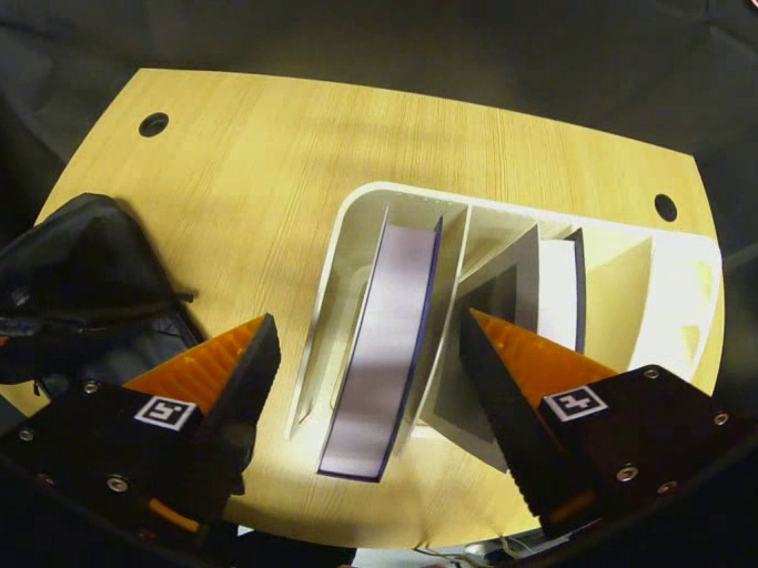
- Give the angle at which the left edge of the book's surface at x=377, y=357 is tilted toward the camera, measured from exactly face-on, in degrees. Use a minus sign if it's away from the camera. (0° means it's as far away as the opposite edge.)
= 3
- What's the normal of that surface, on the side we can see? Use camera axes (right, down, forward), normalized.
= (0.06, -0.24, -0.97)
